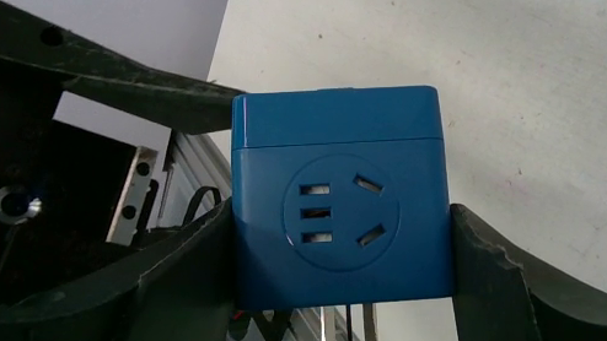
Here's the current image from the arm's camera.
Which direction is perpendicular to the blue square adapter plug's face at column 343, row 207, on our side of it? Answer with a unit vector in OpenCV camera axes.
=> x=-0.09, y=-0.15, z=-0.98
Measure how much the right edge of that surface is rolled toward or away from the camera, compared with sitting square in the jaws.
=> Away by 2 deg
